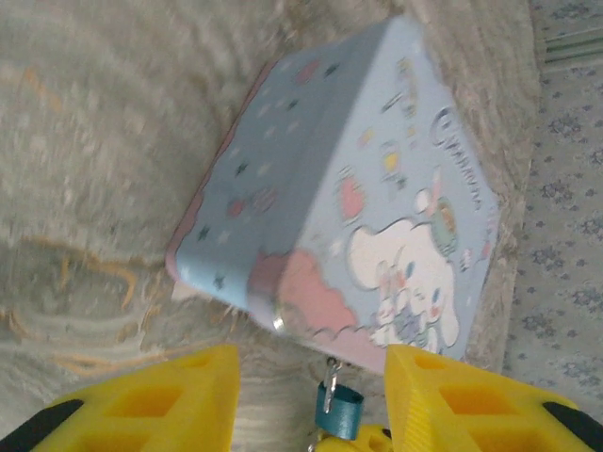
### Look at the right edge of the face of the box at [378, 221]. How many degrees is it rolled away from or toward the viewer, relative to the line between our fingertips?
Away by 46°.

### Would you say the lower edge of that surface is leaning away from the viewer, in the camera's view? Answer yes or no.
Yes.

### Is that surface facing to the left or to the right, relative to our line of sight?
Right.

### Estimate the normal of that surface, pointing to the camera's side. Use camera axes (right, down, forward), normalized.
[0.70, 0.13, -0.70]

